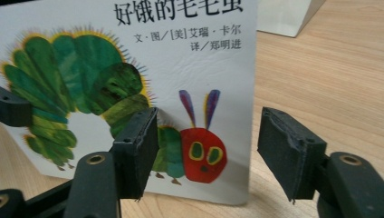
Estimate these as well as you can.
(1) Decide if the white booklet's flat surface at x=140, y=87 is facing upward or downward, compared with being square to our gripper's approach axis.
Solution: Downward
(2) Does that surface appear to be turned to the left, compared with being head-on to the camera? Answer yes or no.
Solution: Yes
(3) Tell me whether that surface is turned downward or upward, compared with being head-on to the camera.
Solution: Downward
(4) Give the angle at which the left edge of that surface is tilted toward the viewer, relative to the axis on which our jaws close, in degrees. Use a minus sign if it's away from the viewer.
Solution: -14
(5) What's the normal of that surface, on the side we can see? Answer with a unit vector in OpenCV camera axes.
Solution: (-0.24, 0.46, -0.85)
